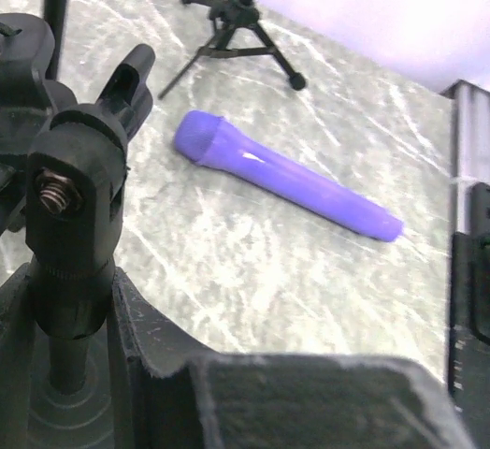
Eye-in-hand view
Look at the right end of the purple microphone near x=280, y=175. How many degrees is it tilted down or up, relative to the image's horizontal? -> Down by 26°
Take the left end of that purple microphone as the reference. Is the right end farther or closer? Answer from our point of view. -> Farther
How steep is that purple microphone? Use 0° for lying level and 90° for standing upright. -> 4°
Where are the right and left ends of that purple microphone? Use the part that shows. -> x=399, y=234 and x=179, y=125
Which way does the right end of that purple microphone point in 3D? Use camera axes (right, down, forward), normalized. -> (0.82, 0.42, 0.39)
